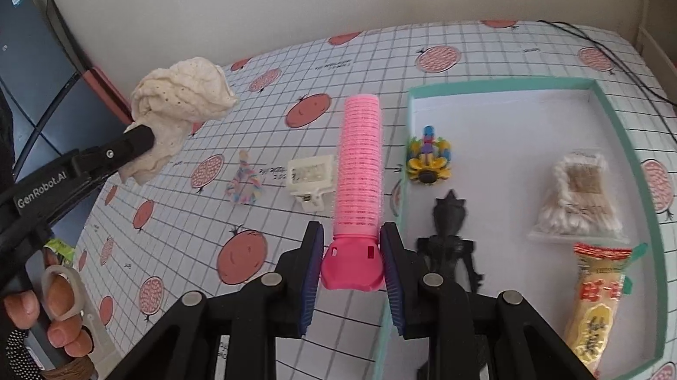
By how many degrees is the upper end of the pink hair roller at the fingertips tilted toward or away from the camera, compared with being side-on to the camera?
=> Away by 19°.
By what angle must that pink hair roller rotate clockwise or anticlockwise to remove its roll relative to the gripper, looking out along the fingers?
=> Turn it anticlockwise by 4°.
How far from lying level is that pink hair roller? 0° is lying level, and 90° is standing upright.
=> 13°.
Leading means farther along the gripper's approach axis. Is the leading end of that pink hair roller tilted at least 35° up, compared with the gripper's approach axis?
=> Yes.
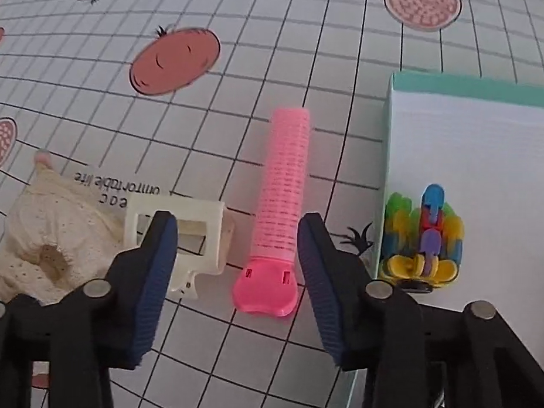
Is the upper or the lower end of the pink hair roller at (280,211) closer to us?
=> Lower.
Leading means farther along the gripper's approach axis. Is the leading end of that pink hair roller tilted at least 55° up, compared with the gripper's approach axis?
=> No.
